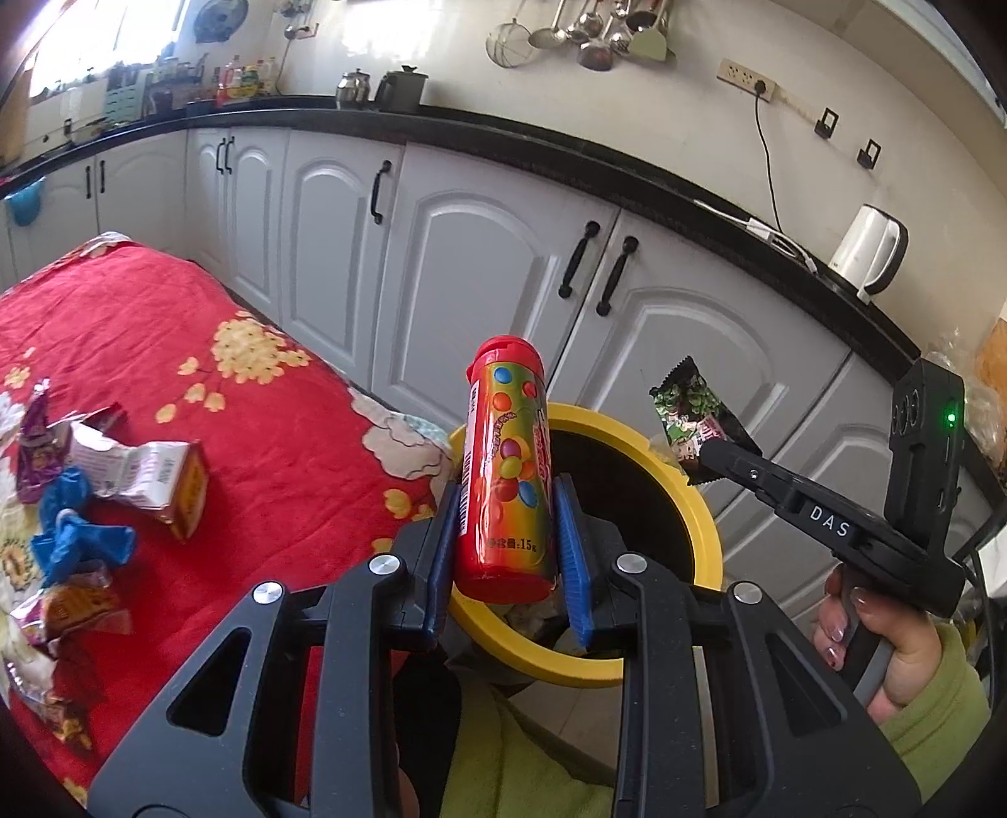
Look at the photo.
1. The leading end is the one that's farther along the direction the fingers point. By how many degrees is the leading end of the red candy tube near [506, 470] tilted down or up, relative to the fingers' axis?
35 degrees up
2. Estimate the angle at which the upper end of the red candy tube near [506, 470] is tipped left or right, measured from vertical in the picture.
0 degrees
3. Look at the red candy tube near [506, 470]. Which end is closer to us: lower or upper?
Lower
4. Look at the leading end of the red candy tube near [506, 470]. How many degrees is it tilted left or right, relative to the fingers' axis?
1 degree right
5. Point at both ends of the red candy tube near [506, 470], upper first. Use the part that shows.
[507, 335] and [506, 603]
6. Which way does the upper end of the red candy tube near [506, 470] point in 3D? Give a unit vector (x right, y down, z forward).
[0.01, -0.78, 0.63]
